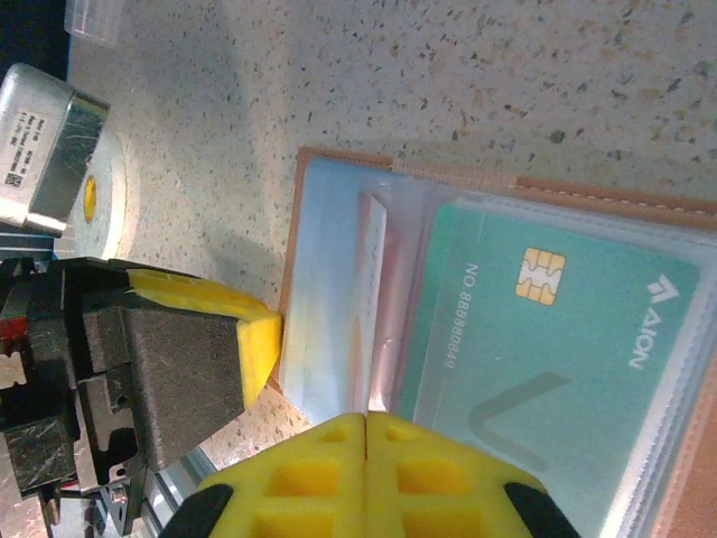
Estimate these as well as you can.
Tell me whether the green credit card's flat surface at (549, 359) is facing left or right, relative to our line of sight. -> left
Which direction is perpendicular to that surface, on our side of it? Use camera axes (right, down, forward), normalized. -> (-0.71, 0.02, -0.70)
